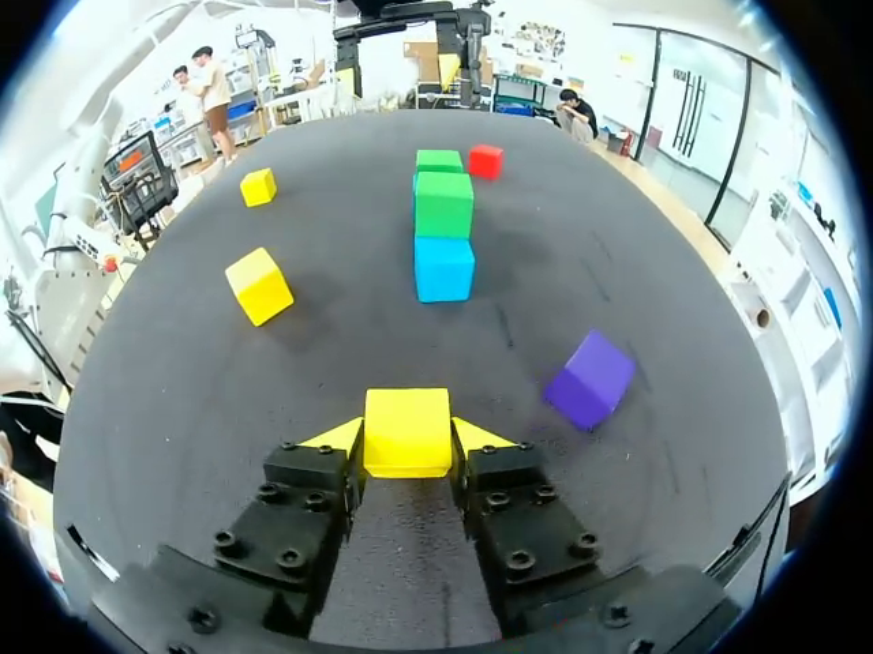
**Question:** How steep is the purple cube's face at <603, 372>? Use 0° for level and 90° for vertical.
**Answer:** 1 degree

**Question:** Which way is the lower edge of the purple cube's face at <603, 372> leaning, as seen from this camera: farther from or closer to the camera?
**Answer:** closer

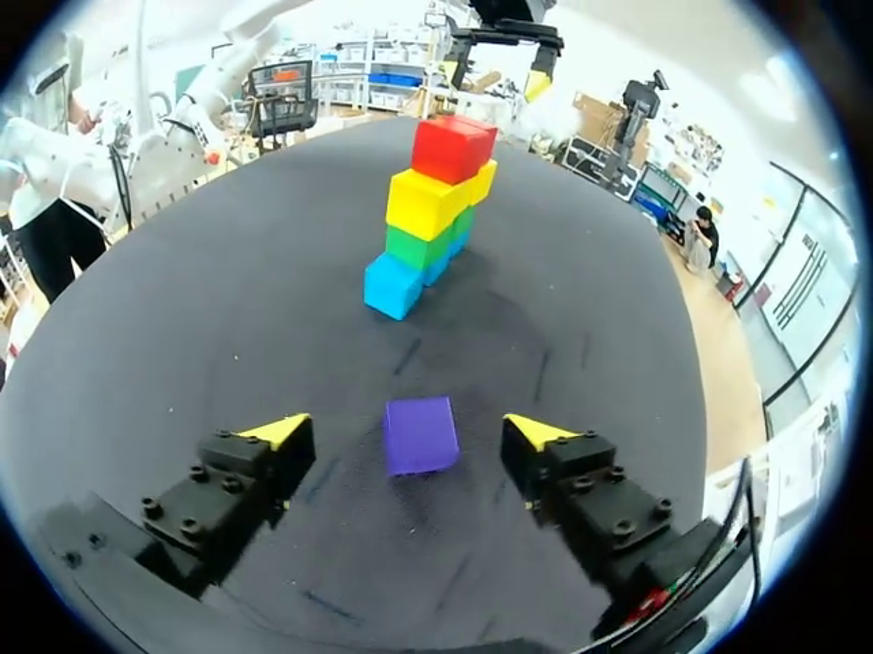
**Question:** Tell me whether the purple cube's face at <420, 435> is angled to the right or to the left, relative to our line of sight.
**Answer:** right

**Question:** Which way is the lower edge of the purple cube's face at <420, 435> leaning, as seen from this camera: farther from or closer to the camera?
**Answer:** closer

